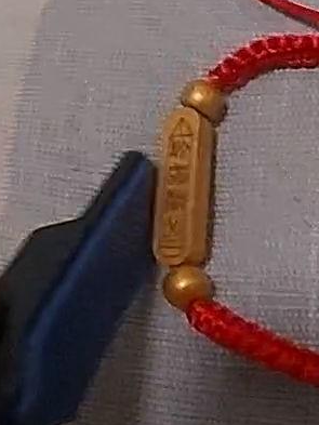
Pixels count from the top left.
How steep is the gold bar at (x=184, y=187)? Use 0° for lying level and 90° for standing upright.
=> 2 degrees
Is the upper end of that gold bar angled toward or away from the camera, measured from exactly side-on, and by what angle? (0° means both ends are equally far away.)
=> 20 degrees away
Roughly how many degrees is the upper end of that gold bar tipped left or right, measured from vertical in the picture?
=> 4 degrees right
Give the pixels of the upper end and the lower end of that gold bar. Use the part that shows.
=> (x=191, y=107) and (x=179, y=268)
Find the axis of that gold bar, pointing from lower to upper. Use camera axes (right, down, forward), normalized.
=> (0.10, -0.95, 0.30)
